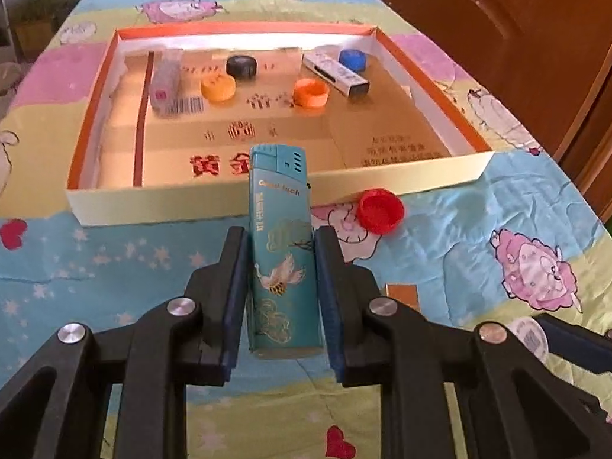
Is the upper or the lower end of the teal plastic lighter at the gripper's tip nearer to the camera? Lower
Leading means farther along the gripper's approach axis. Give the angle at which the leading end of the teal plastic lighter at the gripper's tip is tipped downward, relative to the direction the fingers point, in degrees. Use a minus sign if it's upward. -38
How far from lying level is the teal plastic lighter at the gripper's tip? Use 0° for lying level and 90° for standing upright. 11 degrees
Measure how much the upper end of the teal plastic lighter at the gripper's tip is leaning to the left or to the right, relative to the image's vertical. Left by 2 degrees
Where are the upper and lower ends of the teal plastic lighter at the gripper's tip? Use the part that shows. <279, 144> and <285, 358>
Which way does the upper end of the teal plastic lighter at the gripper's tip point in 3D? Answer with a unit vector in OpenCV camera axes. [-0.06, -0.92, 0.39]
